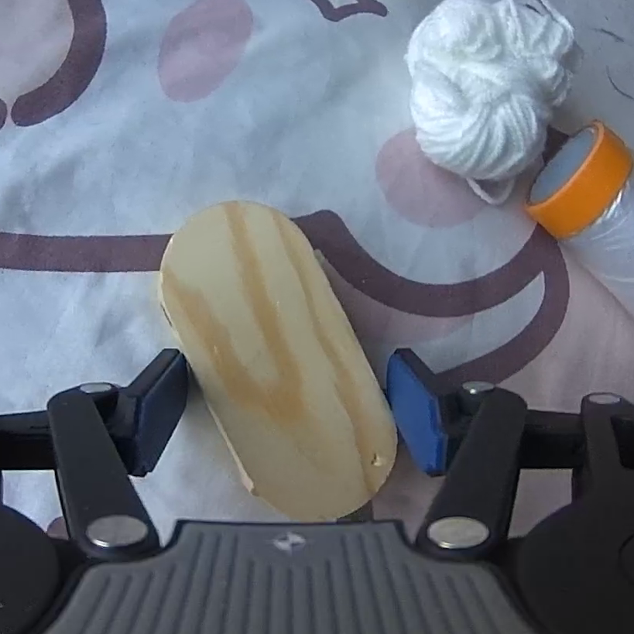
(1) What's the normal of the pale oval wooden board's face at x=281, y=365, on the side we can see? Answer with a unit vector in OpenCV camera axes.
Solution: (0.14, -0.08, -0.99)
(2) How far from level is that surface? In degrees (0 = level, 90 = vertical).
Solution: 6 degrees.
